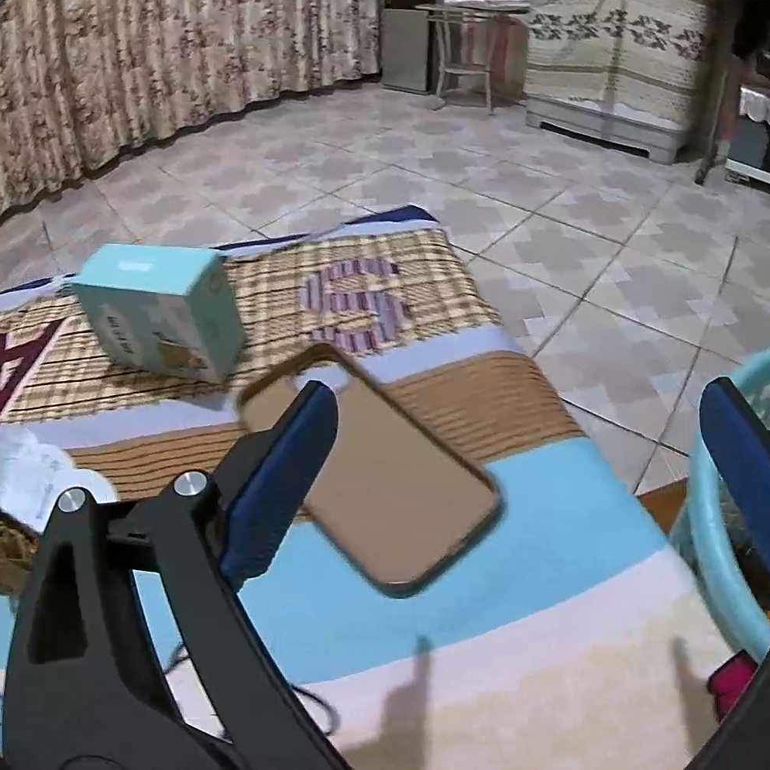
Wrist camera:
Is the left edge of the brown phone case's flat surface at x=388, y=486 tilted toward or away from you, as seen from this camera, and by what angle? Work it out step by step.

Normal (right, down, forward): (-0.12, -0.67, -0.73)
Result: Away by 9°

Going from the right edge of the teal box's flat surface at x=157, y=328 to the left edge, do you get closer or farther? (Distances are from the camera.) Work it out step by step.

Normal (right, down, forward): (-0.18, 0.72, -0.67)
Result: Farther

